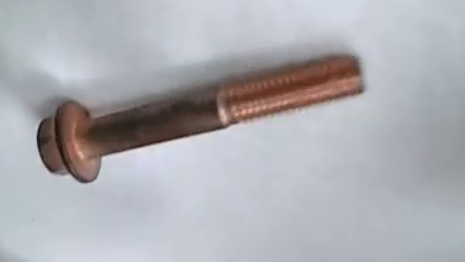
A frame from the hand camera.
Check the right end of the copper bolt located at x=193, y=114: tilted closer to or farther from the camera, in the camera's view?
Closer.
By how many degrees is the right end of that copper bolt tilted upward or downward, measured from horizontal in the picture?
Up by 14°.
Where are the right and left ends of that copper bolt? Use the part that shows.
x=360, y=71 and x=39, y=153
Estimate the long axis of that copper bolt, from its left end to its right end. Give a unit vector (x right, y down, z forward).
x=0.96, y=-0.22, z=-0.18
